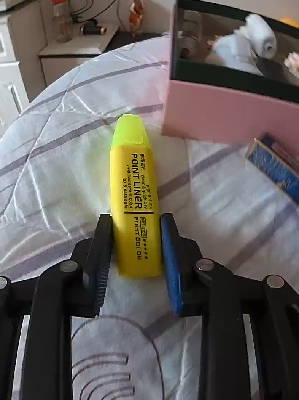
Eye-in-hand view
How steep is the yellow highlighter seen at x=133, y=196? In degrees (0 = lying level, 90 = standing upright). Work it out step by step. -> Ends: upper x=128, y=114; lower x=139, y=277
Axis, lower to upper (right, down, forward): (-0.09, -0.93, 0.36)
Up: (0.10, -0.51, -0.85)
Result: 9 deg
